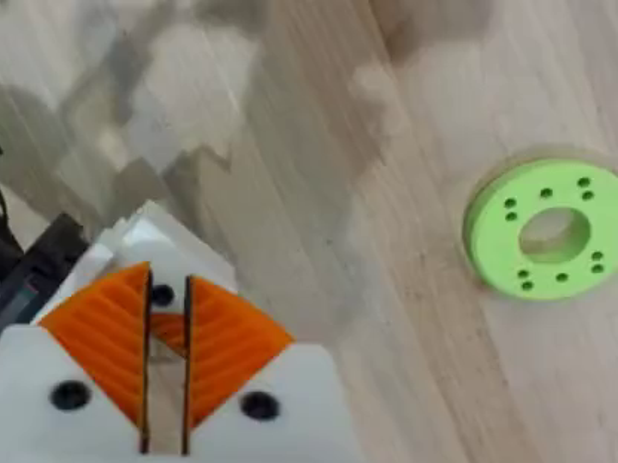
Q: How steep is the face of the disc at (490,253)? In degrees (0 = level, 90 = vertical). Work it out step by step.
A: Normal (right, down, forward): [0.07, 0.31, -0.95]
Up: [0.07, 0.33, -0.94]
Result: 1 deg
